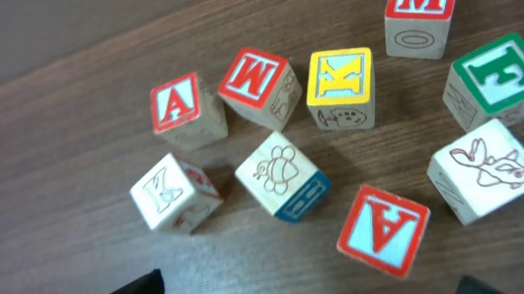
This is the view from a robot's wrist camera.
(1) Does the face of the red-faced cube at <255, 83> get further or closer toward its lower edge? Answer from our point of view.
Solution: closer
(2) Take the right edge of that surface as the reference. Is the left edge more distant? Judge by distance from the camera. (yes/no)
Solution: yes
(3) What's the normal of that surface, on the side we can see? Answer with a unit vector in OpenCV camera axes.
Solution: (-0.39, -0.34, -0.85)
